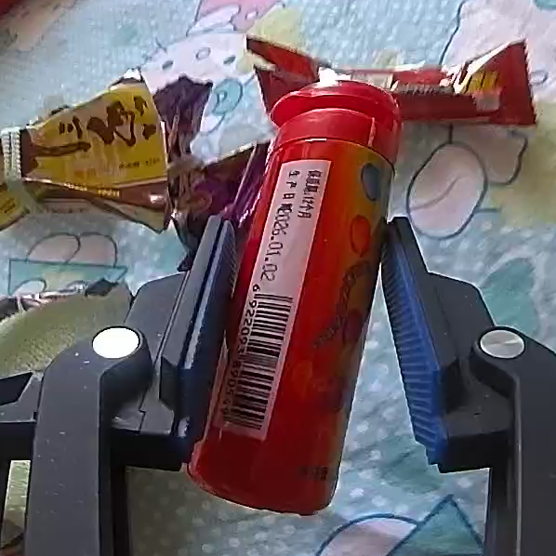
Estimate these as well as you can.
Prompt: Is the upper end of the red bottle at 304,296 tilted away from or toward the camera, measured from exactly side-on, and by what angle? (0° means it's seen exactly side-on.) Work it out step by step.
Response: Ends: upper 349,80; lower 255,507
Axis, lower to upper (right, down, forward): (0.22, -0.95, 0.21)
Result: 13 degrees away

